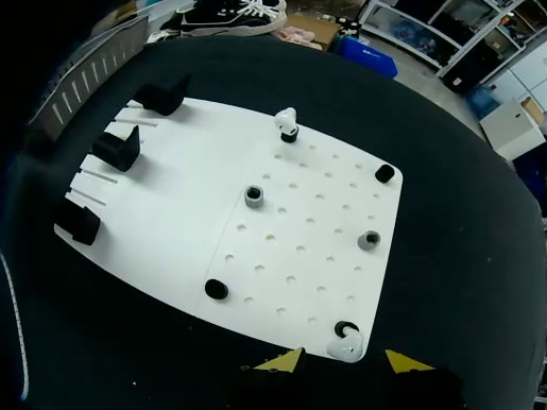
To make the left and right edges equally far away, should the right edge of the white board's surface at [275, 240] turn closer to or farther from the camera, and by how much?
turn it 3° closer to the camera
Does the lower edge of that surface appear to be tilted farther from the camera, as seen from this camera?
no
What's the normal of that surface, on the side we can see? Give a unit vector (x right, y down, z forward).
x=0.05, y=-0.43, z=-0.90
